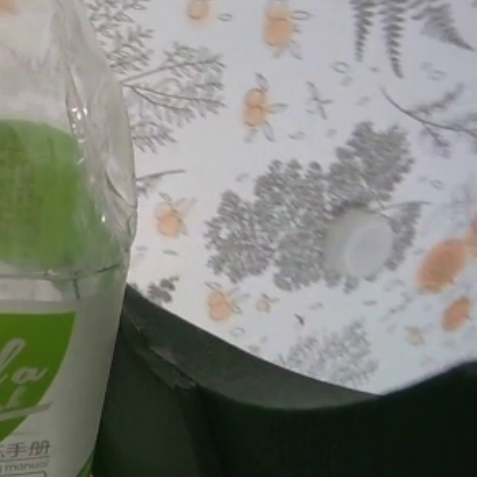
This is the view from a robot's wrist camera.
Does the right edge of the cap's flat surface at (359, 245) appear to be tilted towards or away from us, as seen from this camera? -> away
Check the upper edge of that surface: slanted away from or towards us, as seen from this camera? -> towards
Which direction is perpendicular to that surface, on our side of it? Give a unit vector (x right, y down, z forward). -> [0.62, 0.35, -0.70]
